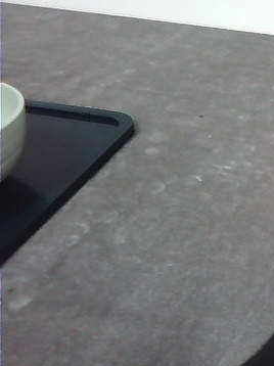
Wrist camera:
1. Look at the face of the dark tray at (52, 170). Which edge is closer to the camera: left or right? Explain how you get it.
Normal (right, down, forward): [-0.17, -0.83, -0.53]
Result: right
